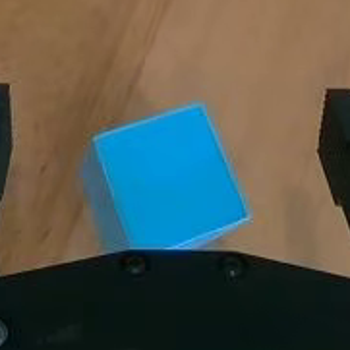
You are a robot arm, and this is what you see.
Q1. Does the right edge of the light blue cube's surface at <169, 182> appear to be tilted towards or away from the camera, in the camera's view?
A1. Away.

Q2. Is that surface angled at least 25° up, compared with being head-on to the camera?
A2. No.

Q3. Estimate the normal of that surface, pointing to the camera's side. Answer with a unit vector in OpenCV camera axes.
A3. (0.23, -0.23, -0.94)

